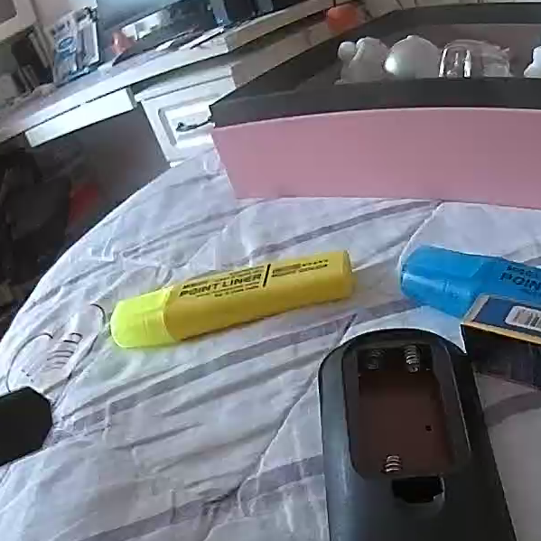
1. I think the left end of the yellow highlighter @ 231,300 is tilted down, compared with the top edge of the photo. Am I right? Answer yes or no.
Yes.
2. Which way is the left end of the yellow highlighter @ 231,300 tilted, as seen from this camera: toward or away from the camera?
Away.
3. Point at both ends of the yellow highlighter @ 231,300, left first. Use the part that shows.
110,336 and 354,271
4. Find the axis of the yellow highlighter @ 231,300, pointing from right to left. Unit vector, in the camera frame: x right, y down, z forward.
(-0.94, 0.22, 0.25)
